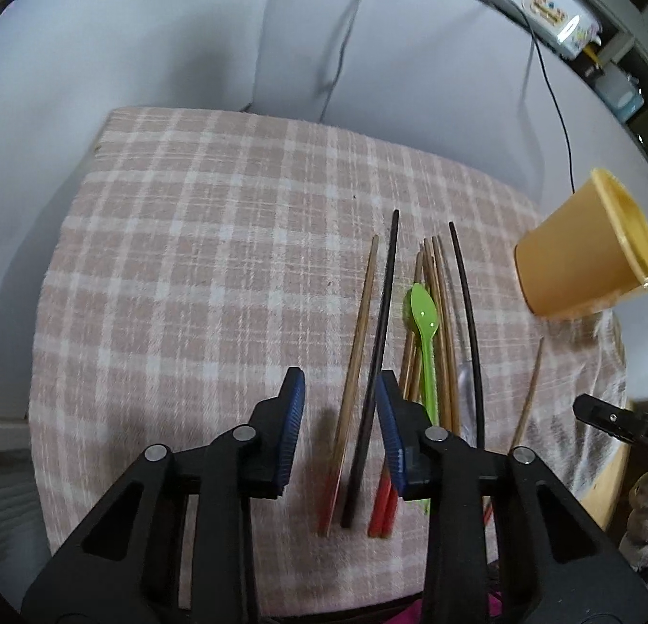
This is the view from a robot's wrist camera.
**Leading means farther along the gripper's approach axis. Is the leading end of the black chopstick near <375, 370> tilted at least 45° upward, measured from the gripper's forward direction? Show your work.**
Ends: upper <396, 209>; lower <344, 528>
Axis, lower to upper (right, down, forward): [0.20, -0.92, 0.32]
Fingers: [0.04, -0.29, 0.96]
Result: Yes

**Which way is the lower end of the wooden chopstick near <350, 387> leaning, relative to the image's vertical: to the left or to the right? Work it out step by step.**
Ends: lower <320, 536>; upper <375, 234>
Result: Left

